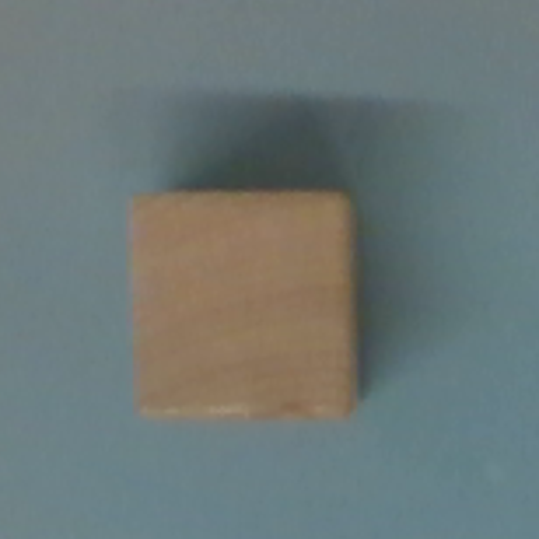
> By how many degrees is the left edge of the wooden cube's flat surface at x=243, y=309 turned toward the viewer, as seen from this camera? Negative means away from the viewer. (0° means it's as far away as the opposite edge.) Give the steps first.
Normal (right, down, forward): [-0.09, -0.01, -1.00]
Result: -6
